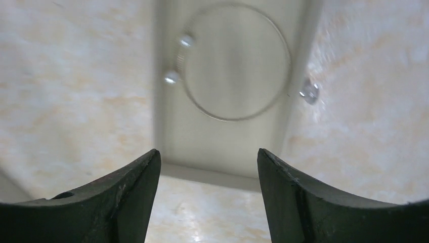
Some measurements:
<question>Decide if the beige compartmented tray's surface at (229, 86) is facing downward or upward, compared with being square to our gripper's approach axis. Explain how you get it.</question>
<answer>Normal (right, down, forward): [-0.15, 0.39, -0.91]
Fingers: [0.00, -0.76, 0.65]
Result: upward</answer>
